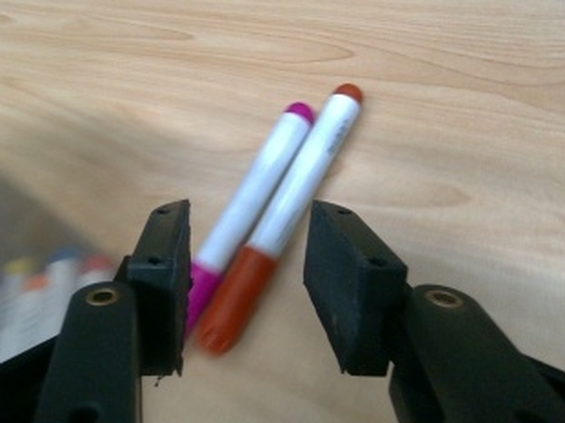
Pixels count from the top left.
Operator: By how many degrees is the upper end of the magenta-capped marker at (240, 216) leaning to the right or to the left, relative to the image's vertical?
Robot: right by 31°
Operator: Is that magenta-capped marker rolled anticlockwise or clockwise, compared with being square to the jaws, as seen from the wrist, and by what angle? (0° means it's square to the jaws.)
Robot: clockwise by 34°
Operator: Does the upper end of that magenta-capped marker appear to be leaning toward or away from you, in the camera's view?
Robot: away
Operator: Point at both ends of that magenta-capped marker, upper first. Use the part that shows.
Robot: (306, 105) and (175, 325)
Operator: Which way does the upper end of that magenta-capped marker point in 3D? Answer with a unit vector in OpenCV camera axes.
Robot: (0.47, -0.84, 0.27)
